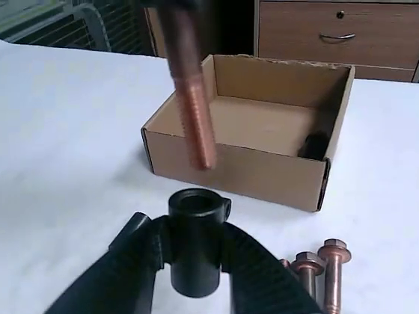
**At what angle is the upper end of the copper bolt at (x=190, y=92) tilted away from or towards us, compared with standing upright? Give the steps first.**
Ends: upper (x=173, y=4); lower (x=206, y=169)
Axis, lower to upper (right, down, forward): x=-0.18, y=-0.94, z=-0.30
Up: x=-0.08, y=-0.79, z=-0.61
Result: 21° away from us

